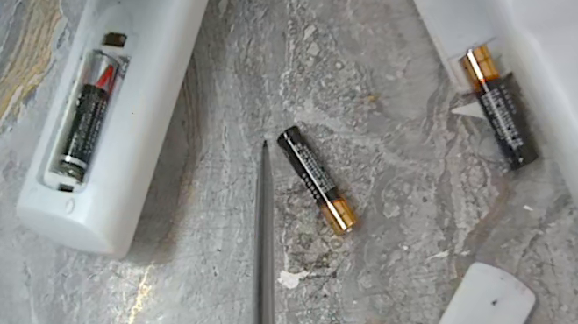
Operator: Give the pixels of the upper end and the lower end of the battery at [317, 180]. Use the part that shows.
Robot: [284, 130] and [350, 230]
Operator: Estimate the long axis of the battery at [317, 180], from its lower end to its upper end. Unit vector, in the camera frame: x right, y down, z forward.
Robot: (-0.56, -0.79, 0.25)
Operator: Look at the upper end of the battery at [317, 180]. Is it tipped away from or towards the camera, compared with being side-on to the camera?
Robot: Away
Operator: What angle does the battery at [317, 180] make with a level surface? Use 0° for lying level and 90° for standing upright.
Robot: 1°
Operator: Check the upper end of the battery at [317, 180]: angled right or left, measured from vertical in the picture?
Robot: Left
